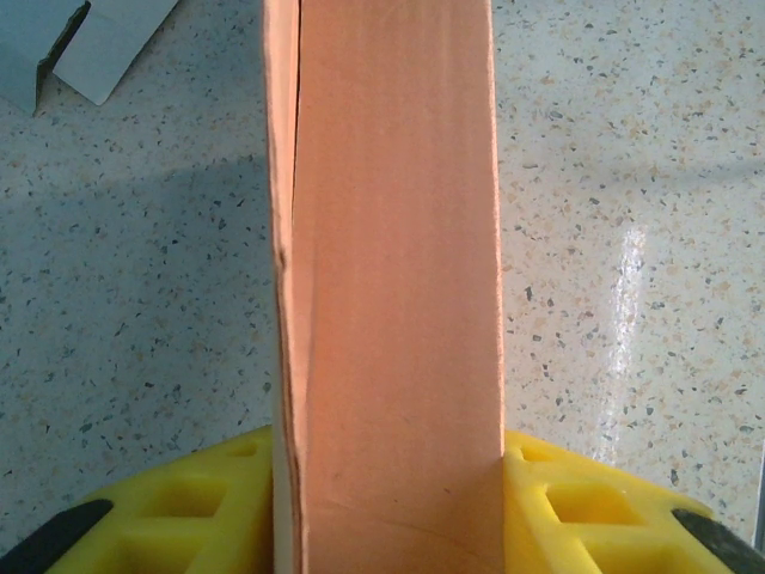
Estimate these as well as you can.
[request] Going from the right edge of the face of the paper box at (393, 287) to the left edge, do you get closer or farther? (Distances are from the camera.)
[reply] closer
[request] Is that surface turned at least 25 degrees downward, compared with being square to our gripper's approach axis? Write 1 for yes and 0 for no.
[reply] 0
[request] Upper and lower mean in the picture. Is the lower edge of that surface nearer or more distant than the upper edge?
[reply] nearer
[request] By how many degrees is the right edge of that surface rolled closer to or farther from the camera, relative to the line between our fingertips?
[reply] farther by 9 degrees
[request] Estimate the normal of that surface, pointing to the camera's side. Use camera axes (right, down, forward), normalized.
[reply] [0.14, -0.15, -0.98]
